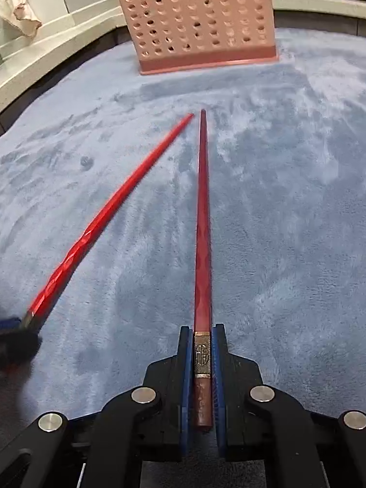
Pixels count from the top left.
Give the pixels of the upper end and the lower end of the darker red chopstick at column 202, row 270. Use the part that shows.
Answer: column 203, row 110 and column 202, row 429
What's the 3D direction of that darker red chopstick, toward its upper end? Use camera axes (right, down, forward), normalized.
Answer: (0.04, -0.77, 0.64)
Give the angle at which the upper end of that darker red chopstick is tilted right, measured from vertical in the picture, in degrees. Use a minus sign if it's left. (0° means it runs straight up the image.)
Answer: 0
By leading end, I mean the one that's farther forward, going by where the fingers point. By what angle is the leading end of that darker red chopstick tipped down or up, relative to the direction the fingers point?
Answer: 39 degrees up
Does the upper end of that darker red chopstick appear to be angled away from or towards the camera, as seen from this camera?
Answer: away from the camera
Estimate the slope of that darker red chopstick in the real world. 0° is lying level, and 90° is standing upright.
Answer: 3 degrees
